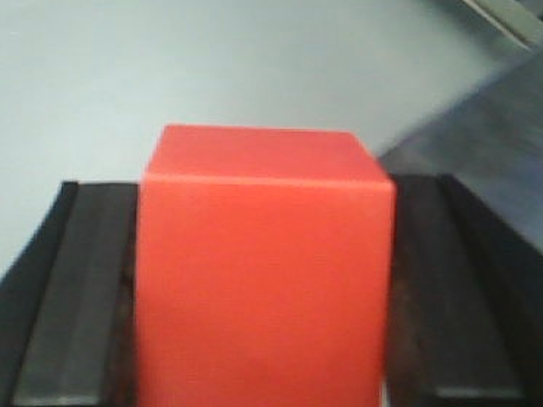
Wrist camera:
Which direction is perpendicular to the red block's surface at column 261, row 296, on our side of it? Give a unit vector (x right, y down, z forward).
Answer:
[0.12, 0.36, -0.93]
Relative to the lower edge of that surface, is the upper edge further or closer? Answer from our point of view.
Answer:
closer
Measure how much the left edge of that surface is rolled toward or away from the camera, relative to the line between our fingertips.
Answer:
5 degrees toward
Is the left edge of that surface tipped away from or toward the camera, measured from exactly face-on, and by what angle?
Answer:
7 degrees toward
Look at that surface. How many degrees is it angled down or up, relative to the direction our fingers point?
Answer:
13 degrees up
